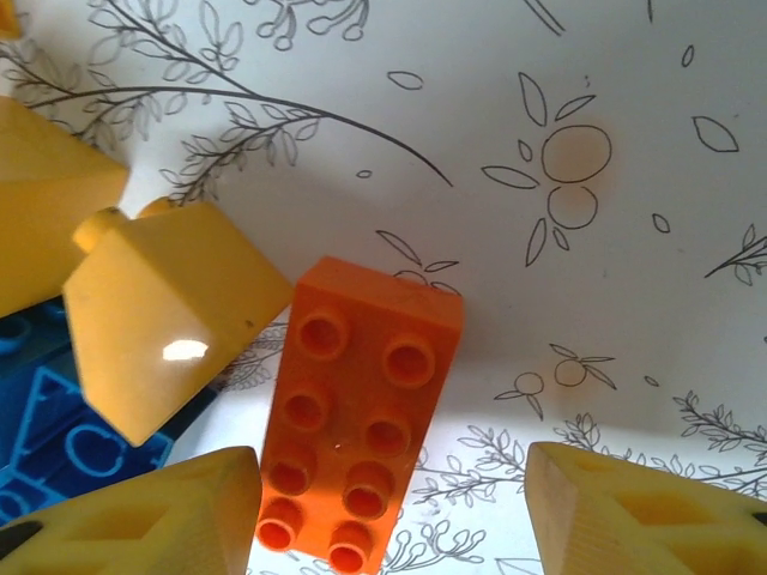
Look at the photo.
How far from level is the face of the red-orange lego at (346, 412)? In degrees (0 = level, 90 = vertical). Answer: 2 deg
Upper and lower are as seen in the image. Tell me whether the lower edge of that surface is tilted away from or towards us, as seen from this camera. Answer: Away from us
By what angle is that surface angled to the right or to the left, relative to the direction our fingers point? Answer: 8 deg to the left
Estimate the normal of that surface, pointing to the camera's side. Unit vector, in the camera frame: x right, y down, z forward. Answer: x=-0.14, y=0.34, z=-0.93
